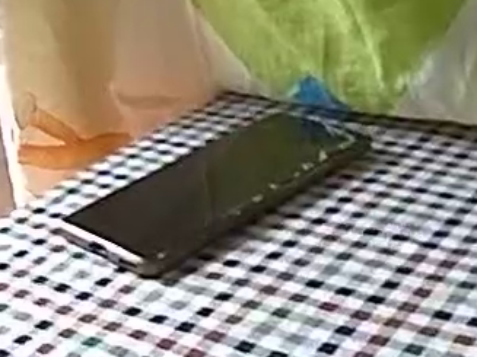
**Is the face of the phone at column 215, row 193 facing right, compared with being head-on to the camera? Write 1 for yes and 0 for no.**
0

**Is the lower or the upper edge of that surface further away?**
Upper

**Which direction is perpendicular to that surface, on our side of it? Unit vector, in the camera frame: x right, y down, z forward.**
x=-0.11, y=-0.90, z=-0.41

